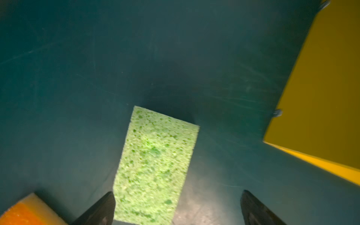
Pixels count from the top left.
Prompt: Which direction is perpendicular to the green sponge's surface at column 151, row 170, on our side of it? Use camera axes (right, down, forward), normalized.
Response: (0.12, 0.02, -0.99)

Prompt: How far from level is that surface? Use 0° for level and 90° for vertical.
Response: 0 degrees

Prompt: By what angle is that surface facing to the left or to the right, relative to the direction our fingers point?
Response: 5 degrees to the right

